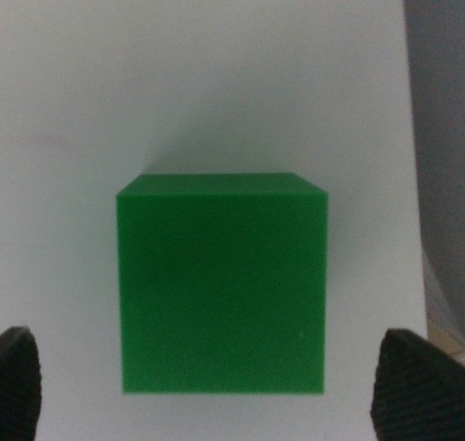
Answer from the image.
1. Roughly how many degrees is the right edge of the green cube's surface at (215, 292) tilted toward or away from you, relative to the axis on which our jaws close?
toward by 2°
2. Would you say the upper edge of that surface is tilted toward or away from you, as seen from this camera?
toward
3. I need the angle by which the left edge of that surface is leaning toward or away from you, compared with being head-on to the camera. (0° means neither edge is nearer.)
toward by 2°
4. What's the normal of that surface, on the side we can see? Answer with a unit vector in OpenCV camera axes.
x=0.06, y=0.16, z=-0.99
